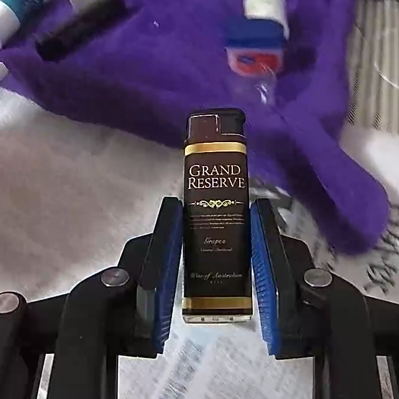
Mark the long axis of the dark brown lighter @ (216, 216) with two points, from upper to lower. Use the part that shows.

(215, 109) and (216, 323)

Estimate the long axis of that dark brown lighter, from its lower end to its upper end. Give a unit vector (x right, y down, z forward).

x=0.01, y=-0.96, z=0.29

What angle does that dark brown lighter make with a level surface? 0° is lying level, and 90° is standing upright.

8°

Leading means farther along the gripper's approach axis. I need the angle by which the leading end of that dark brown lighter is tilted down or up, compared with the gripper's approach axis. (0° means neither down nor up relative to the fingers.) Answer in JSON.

{"direction": "up", "degrees": 45}

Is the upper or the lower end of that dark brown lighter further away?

The upper end

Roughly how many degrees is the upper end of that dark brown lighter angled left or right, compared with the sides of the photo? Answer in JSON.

{"direction": "none", "degrees": 0}

